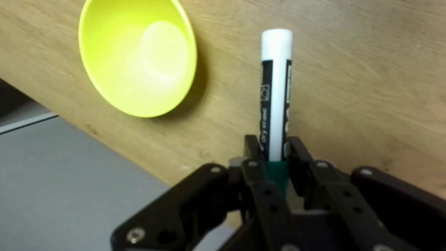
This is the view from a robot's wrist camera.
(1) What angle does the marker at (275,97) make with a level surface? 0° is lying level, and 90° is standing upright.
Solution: 12°
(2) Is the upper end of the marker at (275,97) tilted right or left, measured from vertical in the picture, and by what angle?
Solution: 2° right
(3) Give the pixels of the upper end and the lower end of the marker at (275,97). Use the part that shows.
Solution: (277,28) and (273,161)
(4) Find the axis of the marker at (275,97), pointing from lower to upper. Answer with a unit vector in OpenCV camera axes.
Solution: (0.01, -0.99, -0.13)
